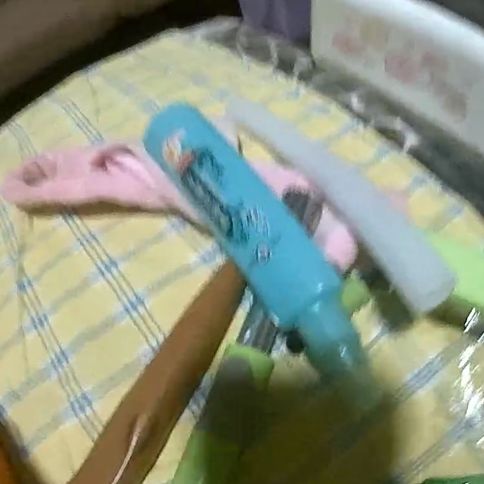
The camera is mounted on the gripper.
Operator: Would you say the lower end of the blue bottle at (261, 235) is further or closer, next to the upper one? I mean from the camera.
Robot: Closer.
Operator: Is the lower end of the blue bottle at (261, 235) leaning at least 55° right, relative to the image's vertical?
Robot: No.
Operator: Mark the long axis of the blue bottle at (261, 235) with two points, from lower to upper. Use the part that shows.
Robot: (350, 369) and (156, 114)
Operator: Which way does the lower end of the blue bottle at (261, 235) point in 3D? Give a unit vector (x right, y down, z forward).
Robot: (0.52, 0.75, -0.41)
